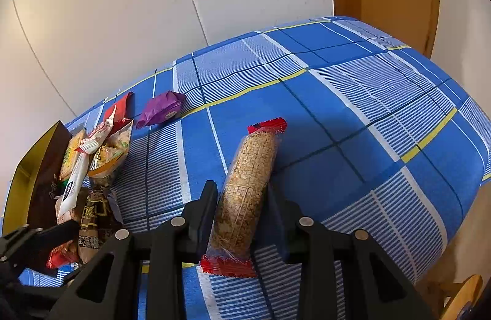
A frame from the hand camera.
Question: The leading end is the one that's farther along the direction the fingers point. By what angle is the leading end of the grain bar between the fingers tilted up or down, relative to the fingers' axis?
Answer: up by 42°

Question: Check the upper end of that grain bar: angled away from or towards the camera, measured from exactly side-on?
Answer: away

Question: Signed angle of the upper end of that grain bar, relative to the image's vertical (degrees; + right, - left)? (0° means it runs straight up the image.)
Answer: 17

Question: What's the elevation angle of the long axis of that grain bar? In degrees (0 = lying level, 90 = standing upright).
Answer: 4°

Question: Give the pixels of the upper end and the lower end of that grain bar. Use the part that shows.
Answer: (267, 114) and (218, 276)

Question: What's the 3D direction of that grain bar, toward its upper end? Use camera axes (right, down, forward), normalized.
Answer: (0.27, -0.87, 0.41)

